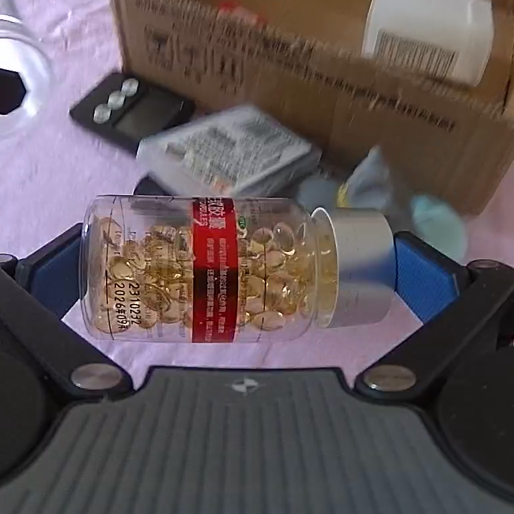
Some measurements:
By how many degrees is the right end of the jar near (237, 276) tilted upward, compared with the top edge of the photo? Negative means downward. 0
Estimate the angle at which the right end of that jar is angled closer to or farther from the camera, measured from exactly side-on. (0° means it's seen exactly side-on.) Farther by 16°.
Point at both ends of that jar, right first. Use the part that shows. (395, 270) and (80, 270)
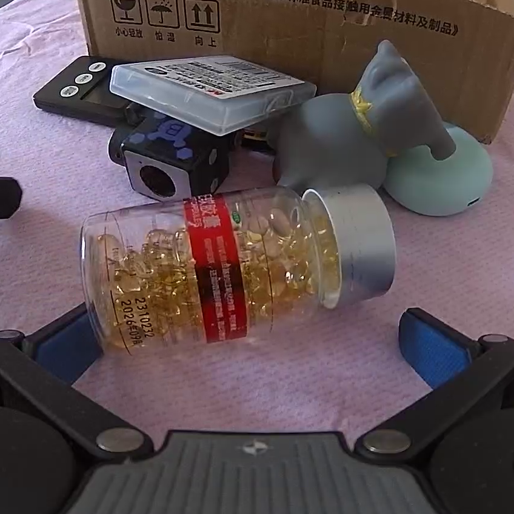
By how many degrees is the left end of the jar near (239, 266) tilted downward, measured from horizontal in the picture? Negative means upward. 10
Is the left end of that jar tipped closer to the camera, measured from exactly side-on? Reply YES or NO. YES
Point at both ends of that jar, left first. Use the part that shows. (84, 292) and (393, 235)
